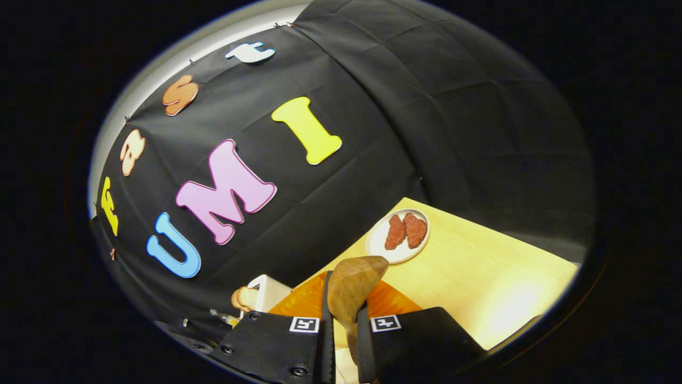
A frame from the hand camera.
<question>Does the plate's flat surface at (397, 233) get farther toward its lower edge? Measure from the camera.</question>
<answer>Nope</answer>
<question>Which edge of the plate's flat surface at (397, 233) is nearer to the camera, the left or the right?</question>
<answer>The right edge</answer>
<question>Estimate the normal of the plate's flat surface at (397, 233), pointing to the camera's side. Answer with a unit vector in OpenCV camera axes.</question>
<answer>x=-0.68, y=-0.64, z=-0.34</answer>
